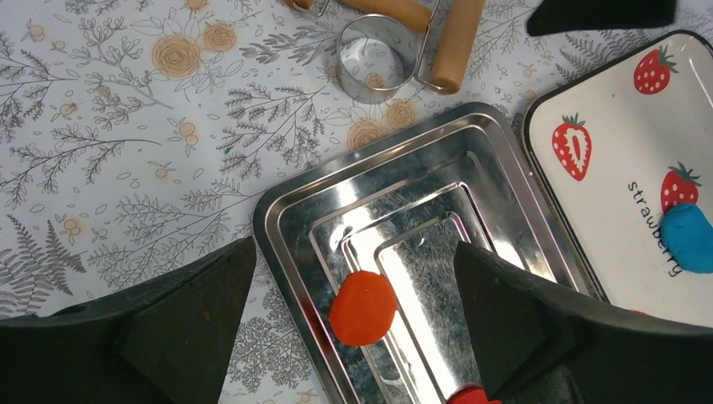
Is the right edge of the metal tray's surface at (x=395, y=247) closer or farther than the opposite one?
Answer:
Farther
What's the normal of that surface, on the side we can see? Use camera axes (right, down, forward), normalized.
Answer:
[0.17, -0.11, -0.98]
